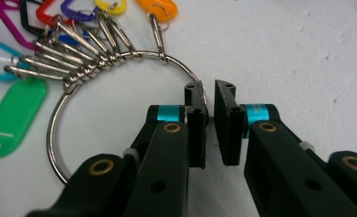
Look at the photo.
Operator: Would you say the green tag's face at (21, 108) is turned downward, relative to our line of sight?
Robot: No.
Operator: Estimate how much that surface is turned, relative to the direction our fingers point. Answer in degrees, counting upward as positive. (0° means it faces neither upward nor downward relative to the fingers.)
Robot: 42
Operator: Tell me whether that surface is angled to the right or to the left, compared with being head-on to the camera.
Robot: To the left.
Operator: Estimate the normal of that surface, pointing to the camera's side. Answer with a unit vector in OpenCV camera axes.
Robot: x=-0.08, y=-0.40, z=-0.91
